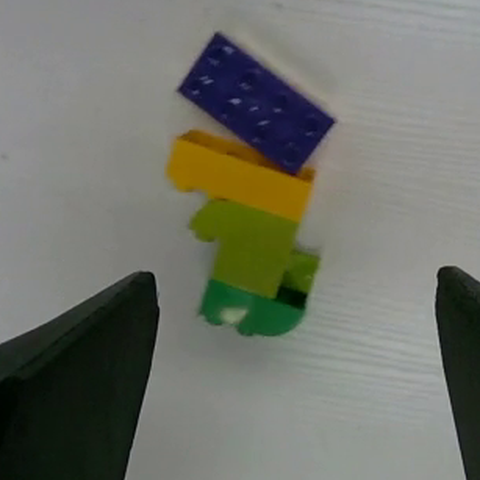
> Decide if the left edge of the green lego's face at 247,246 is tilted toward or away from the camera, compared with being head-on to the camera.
away
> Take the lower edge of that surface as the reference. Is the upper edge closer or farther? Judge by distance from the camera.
closer
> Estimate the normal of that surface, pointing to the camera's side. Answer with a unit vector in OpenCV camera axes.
[-0.16, 0.30, -0.94]
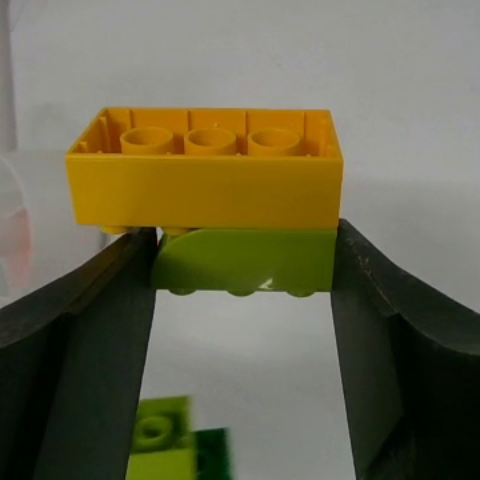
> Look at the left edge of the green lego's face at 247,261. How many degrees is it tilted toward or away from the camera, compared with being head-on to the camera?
away by 4°
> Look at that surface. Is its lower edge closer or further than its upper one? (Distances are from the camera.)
further
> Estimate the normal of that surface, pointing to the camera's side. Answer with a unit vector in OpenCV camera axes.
[-0.07, 0.57, -0.82]
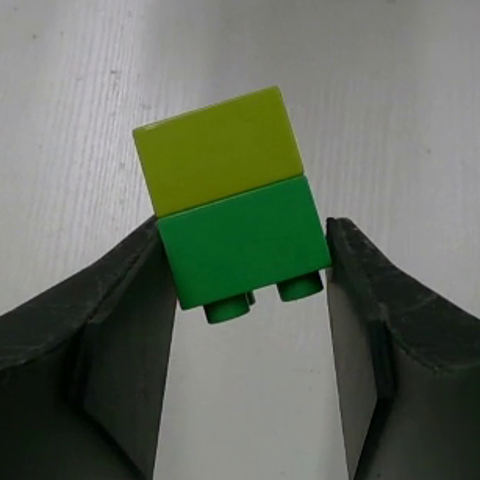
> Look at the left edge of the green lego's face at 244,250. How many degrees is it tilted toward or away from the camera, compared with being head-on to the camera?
away by 3°
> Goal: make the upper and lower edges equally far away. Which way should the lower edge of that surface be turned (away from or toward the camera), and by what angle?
turn it toward the camera by 4°
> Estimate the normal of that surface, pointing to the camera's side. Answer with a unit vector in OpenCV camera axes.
[-0.06, 0.04, -1.00]
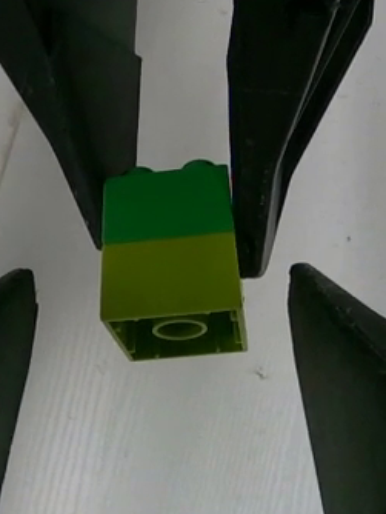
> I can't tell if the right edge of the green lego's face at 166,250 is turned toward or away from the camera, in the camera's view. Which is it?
toward
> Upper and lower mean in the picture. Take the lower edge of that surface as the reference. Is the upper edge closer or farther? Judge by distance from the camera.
farther
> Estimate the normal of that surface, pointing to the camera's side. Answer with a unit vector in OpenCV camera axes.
[-0.16, -0.45, -0.88]
